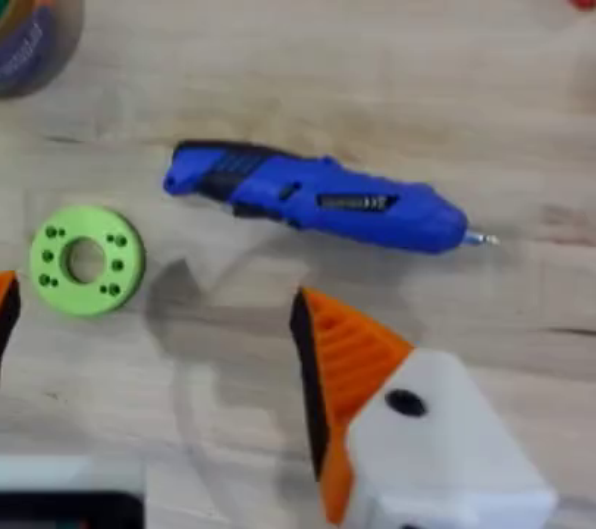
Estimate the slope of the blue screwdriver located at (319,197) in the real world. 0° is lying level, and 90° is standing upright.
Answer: 3°.
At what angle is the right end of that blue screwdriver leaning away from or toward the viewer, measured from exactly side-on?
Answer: Away by 1°.
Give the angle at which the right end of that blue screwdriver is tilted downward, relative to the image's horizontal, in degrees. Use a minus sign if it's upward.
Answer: 14
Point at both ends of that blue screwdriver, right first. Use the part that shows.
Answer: (497,242) and (170,158)
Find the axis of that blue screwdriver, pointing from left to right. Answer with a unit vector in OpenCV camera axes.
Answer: (0.96, 0.29, 0.02)
